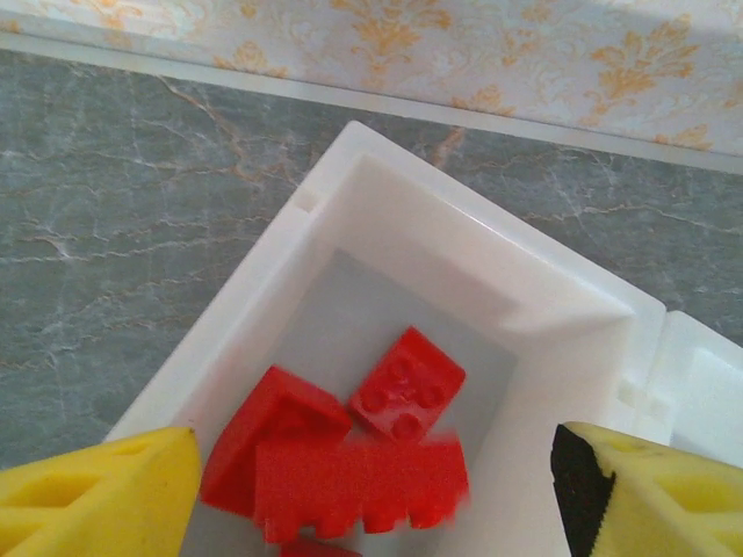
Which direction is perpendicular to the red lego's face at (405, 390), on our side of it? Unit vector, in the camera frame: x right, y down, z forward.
(0.20, -0.43, -0.88)

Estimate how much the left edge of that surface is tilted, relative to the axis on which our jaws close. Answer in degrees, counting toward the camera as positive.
13

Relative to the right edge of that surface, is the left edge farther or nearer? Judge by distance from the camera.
Nearer

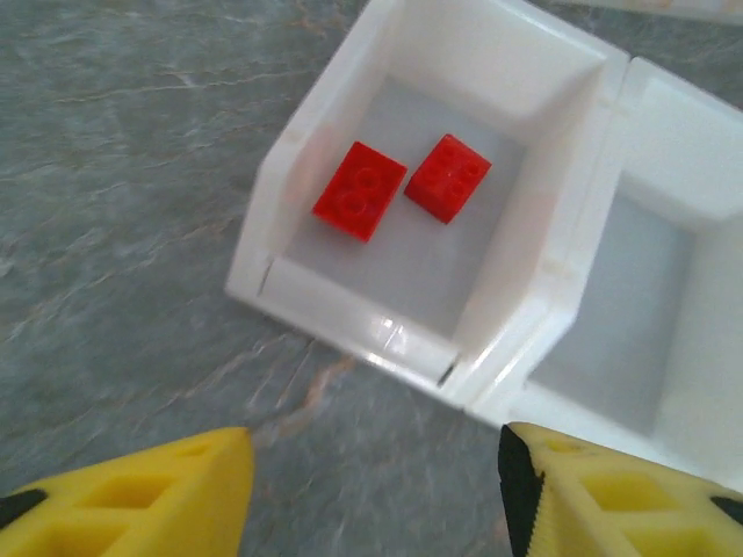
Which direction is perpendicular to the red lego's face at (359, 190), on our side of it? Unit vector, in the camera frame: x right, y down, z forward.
(0.19, -0.17, -0.97)

